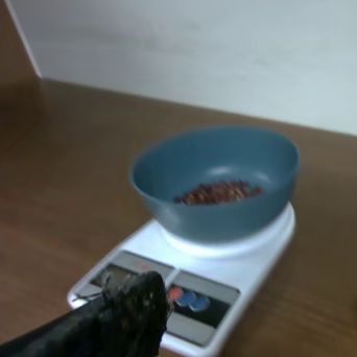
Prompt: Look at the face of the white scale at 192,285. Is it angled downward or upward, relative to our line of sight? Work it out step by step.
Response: Normal (right, down, forward): x=-0.22, y=-0.80, z=-0.56
Result: upward

